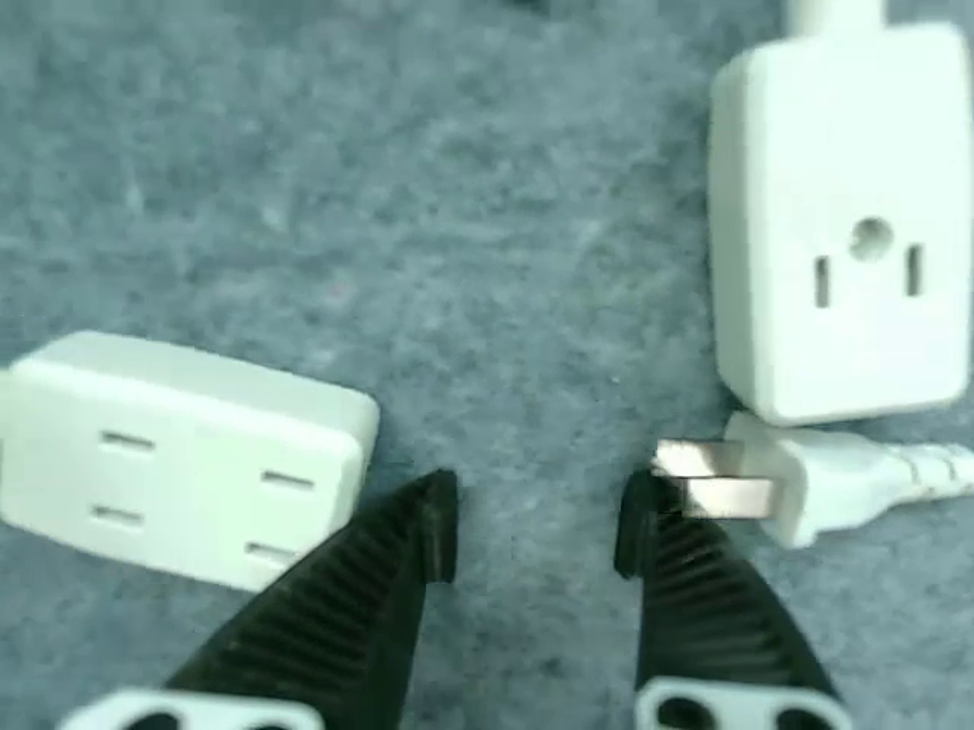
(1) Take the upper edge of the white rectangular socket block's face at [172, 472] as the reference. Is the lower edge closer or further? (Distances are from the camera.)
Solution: further
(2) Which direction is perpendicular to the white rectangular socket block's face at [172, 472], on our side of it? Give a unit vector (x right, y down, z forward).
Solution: (-0.05, 0.30, -0.95)
